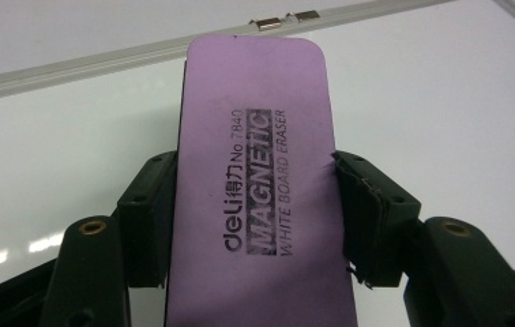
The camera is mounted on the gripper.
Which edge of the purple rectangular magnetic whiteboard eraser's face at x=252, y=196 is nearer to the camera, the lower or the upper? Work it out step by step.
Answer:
Normal (right, down, forward): [0.16, -0.36, -0.92]
Result: Lower.
